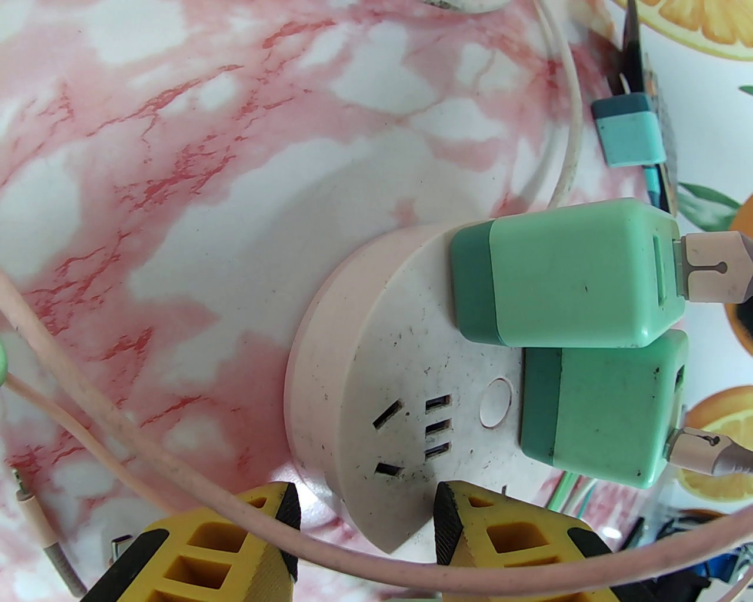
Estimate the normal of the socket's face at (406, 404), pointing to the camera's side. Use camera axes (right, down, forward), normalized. (0.53, 0.05, -0.85)
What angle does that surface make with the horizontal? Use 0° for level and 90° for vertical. 2°
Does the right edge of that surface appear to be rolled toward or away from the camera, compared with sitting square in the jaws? Away from the camera
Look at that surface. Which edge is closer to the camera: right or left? The left edge
